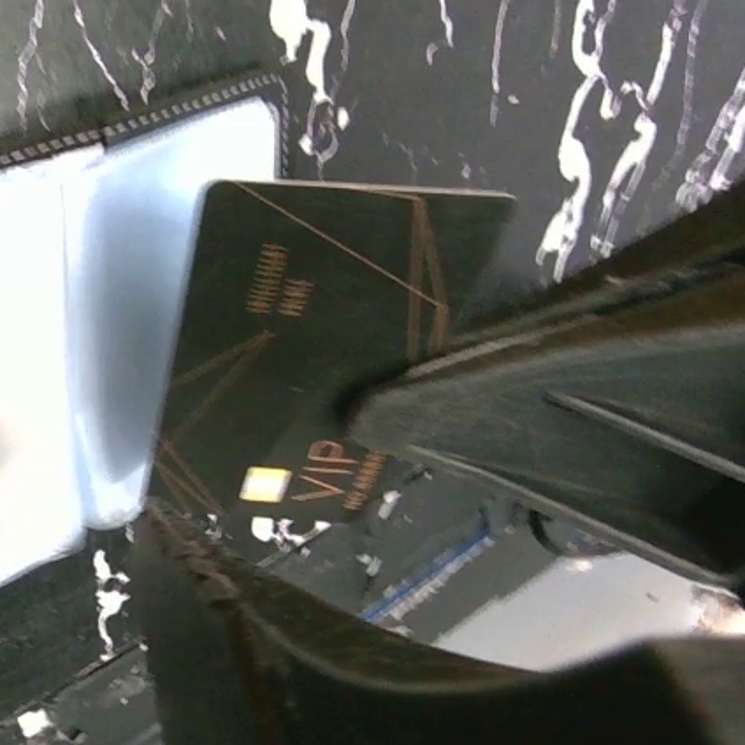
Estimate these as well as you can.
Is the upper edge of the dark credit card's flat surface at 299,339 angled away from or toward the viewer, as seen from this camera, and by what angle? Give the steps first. Normal (right, down, forward): [0.30, 0.56, -0.77]
Result: toward by 33°
